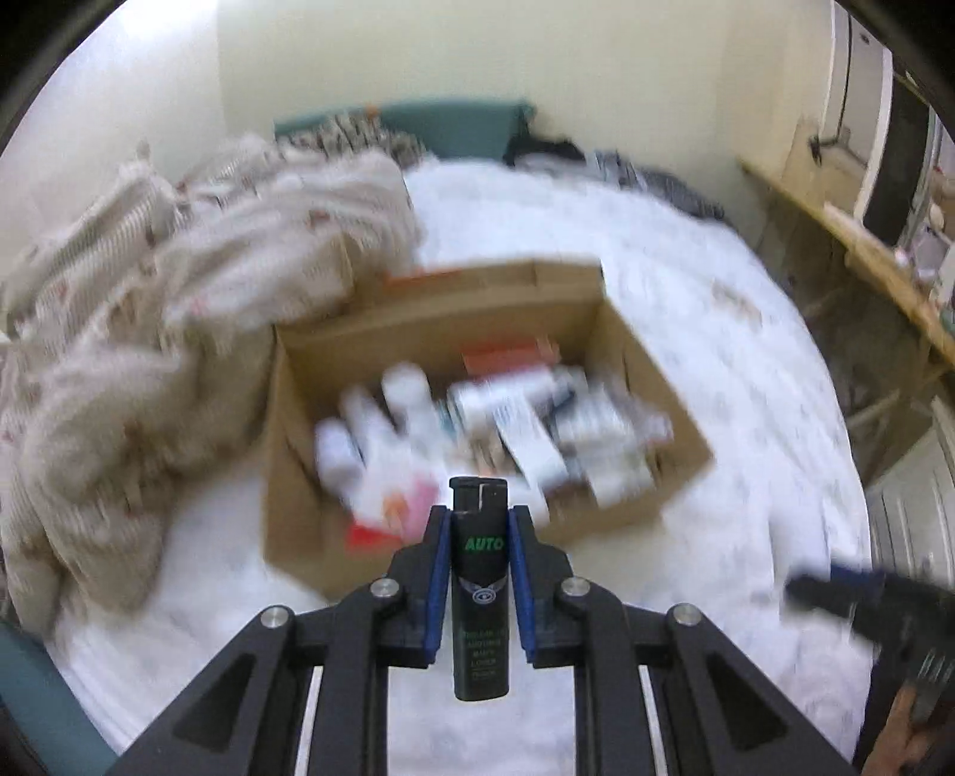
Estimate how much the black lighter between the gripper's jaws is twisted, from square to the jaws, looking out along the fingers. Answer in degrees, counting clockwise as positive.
-2

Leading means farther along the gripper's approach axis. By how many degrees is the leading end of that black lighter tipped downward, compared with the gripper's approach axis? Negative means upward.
-70

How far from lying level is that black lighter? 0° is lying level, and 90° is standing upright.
32 degrees

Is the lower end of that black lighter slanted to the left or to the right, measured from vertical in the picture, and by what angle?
1 degree right

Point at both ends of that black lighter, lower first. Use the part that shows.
column 483, row 701 and column 478, row 477

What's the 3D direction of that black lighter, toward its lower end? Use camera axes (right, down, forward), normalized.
(0.02, 0.99, -0.16)

